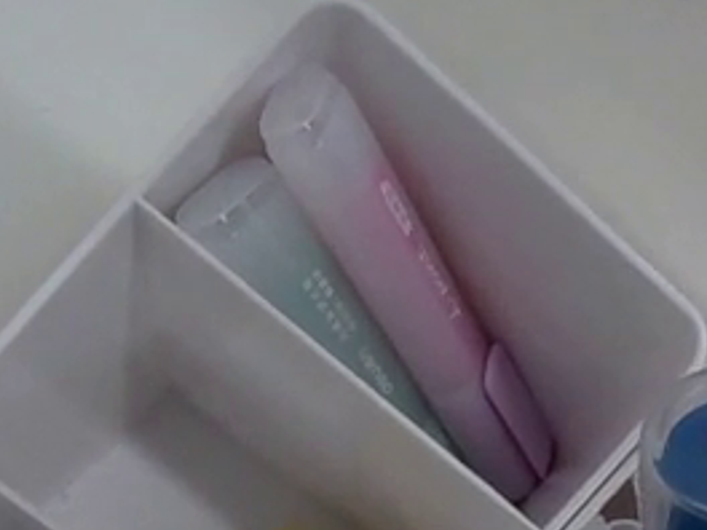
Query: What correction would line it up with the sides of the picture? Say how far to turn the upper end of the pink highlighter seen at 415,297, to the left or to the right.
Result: Turn it to the right by 32 degrees
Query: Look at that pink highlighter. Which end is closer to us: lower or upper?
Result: The upper end
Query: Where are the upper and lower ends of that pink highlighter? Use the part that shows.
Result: 280,78 and 535,491
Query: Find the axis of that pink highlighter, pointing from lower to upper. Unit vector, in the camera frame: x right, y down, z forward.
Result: [-0.45, -0.74, -0.50]
